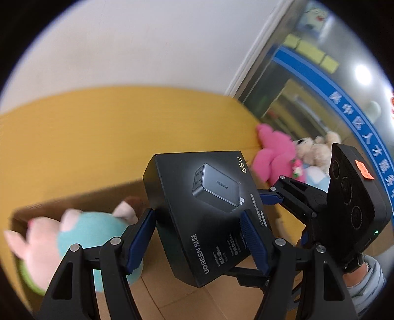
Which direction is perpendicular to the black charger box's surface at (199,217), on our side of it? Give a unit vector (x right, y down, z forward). [0.49, -0.42, -0.76]
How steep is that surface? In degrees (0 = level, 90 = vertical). 15 deg
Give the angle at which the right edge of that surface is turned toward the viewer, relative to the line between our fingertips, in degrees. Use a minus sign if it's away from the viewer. -29
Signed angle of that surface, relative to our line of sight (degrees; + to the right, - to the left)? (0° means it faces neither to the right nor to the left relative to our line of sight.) 30
